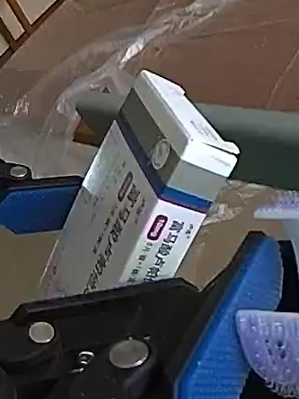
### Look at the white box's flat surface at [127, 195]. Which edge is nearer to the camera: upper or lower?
The lower edge

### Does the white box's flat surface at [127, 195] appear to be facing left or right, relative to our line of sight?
Left

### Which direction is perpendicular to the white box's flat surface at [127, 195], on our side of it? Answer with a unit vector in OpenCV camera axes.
[-0.84, -0.23, -0.50]

